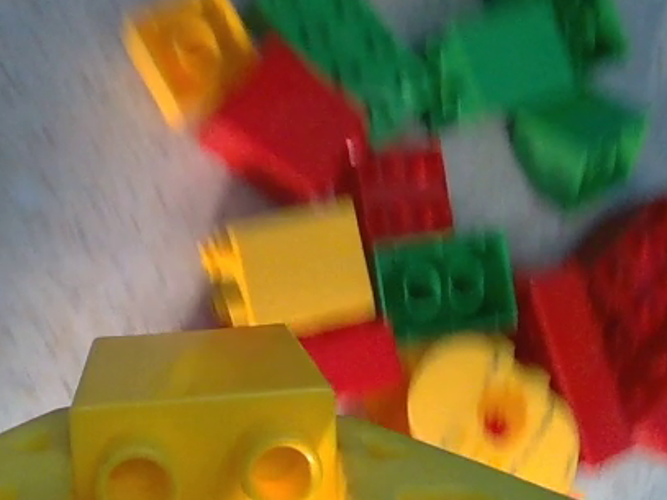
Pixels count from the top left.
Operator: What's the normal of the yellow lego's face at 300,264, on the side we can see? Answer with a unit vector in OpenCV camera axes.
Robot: x=0.39, y=-0.03, z=-0.92
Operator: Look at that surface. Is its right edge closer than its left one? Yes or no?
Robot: No
